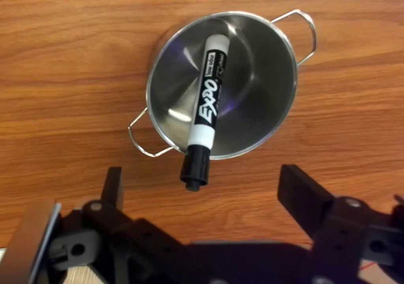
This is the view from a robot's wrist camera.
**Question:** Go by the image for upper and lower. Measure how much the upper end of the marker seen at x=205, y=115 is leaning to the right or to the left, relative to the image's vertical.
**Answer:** 10 degrees to the right

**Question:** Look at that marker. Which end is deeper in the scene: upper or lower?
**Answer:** the upper end

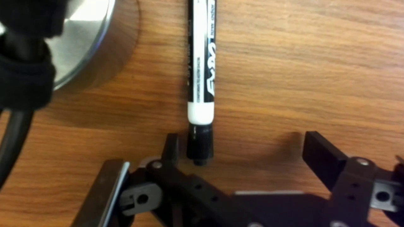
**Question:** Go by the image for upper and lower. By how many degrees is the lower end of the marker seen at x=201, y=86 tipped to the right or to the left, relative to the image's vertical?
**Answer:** 1 degree to the left

